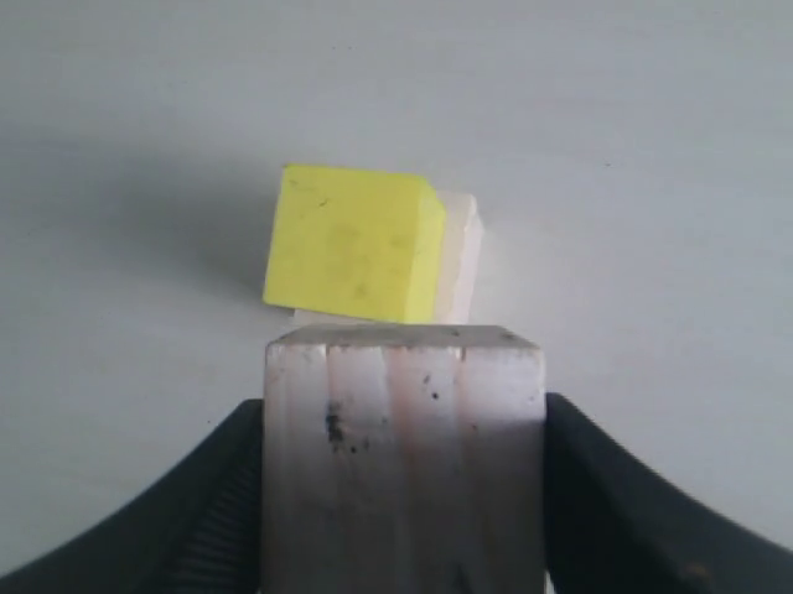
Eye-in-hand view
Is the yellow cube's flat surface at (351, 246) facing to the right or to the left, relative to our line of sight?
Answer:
Left.
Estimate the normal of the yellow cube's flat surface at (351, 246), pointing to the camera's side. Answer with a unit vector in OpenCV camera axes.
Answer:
(-0.22, -0.07, -0.97)
